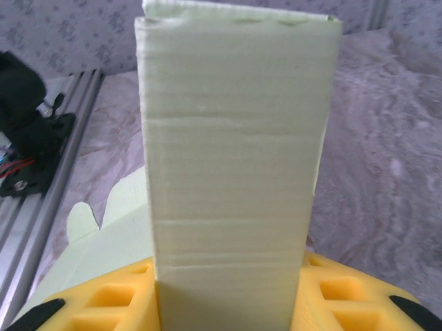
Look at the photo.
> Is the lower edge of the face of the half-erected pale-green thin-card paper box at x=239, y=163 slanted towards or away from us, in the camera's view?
away
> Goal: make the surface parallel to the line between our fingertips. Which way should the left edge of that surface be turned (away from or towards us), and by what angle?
turn it 3° away from us
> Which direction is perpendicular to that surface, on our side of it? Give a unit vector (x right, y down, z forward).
(0.06, 0.36, -0.93)
